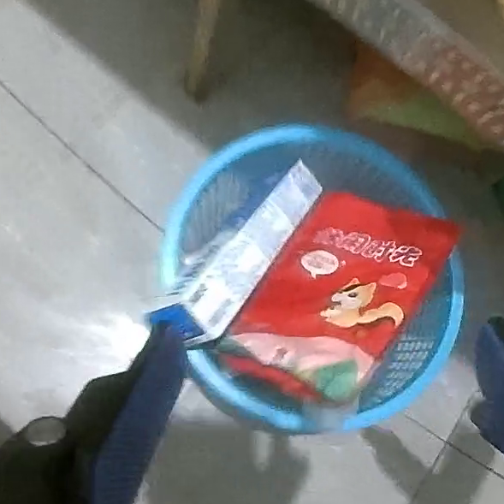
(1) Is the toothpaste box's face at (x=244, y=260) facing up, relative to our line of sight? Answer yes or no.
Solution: Yes.
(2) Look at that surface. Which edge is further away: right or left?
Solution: The right edge.
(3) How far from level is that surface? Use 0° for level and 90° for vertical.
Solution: 28°.
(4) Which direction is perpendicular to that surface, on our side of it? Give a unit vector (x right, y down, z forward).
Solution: x=0.57, y=-0.39, z=-0.72
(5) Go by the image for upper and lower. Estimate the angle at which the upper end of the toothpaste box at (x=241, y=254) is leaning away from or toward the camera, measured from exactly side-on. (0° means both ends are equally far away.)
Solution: Away from the camera by 44°.
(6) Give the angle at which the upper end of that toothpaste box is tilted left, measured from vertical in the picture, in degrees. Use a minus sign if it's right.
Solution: -37
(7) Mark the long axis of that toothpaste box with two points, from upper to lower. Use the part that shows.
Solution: (x=308, y=167) and (x=175, y=341)
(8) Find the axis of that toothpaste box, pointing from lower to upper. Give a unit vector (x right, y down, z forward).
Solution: x=0.44, y=-0.59, z=0.68
